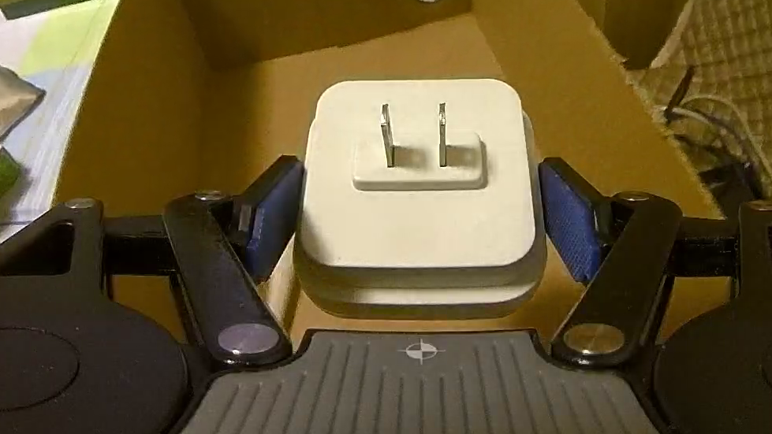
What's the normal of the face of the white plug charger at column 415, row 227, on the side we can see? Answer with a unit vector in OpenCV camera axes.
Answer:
[-0.08, -0.51, -0.86]
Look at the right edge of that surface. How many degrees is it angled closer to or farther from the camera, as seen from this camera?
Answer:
closer by 2 degrees
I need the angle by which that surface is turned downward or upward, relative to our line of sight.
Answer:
up by 29 degrees
